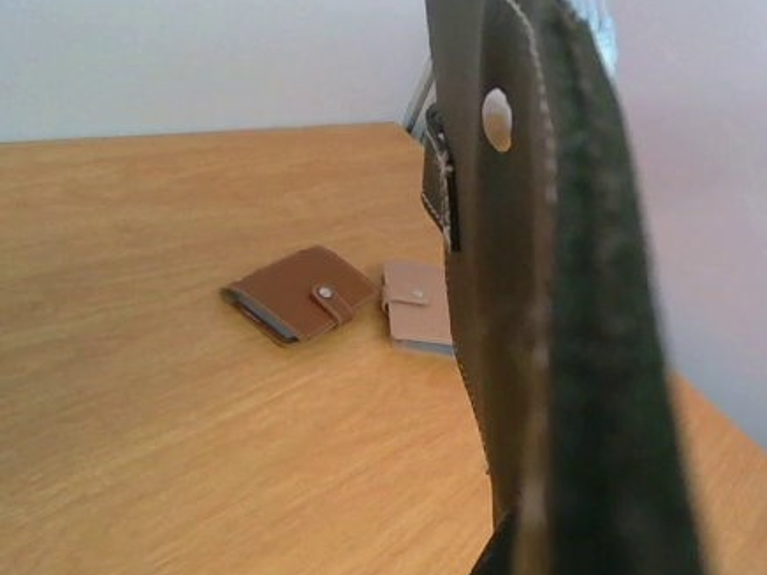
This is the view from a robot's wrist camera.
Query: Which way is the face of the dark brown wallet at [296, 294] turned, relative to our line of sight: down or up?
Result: Up
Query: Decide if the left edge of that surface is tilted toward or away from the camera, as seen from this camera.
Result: Toward
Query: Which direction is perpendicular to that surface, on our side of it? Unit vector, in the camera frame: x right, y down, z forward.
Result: [0.31, -0.73, -0.61]
